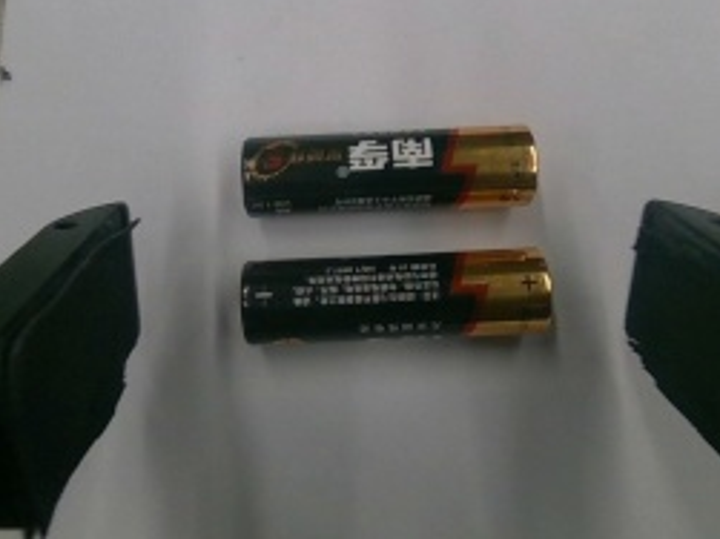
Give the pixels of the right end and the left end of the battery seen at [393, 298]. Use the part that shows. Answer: [550, 288] and [241, 307]
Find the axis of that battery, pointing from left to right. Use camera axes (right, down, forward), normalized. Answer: [1.00, -0.06, 0.05]
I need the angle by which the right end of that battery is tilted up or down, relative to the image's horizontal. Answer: up by 4°
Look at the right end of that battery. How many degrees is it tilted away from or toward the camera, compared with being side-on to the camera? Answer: away by 6°
